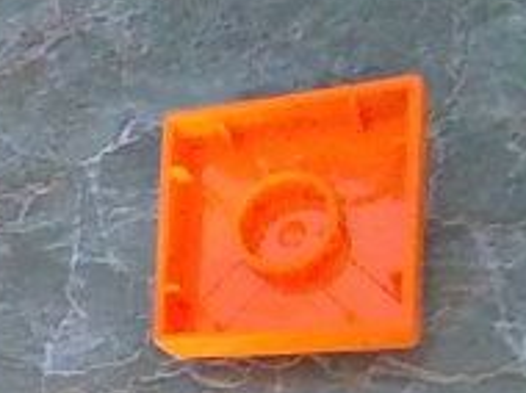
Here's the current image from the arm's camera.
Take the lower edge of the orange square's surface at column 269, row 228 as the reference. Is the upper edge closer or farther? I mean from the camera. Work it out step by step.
Normal (right, down, forward): (-0.18, -0.30, -0.94)
Result: farther
